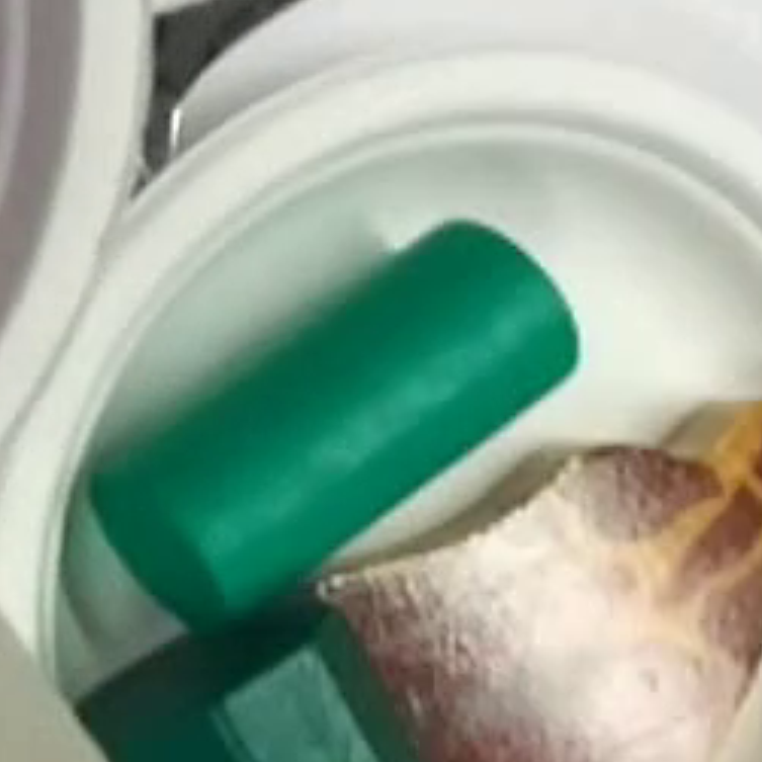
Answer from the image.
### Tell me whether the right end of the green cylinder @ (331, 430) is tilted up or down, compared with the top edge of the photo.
up

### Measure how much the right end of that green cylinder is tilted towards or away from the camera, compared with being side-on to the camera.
25° away

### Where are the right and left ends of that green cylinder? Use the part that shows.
(544, 273) and (134, 576)

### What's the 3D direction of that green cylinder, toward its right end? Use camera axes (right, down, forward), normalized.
(0.71, -0.55, 0.44)

